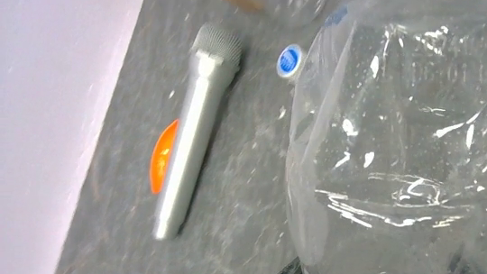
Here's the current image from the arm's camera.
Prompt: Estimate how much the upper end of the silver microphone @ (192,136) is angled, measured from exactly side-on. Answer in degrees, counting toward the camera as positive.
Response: 11

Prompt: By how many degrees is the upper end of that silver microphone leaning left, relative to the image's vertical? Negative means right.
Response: -16

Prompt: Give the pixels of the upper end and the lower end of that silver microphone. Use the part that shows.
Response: (223,29) and (162,240)

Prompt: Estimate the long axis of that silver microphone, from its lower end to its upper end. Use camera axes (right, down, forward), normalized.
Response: x=0.31, y=-0.94, z=-0.15

